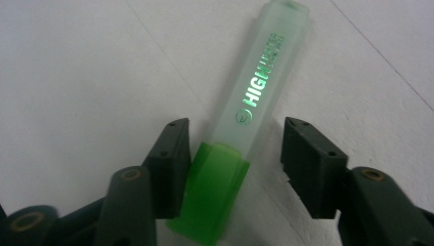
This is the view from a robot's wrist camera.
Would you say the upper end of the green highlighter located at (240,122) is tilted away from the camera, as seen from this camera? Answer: Yes
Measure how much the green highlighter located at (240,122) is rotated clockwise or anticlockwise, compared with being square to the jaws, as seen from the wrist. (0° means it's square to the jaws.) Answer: Clockwise by 27 degrees
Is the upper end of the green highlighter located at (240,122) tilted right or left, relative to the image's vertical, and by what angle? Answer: Right by 24 degrees
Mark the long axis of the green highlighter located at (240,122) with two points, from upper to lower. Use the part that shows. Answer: (294,1) and (189,238)
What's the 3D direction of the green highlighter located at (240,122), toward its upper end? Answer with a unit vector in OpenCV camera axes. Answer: [0.42, -0.89, 0.19]
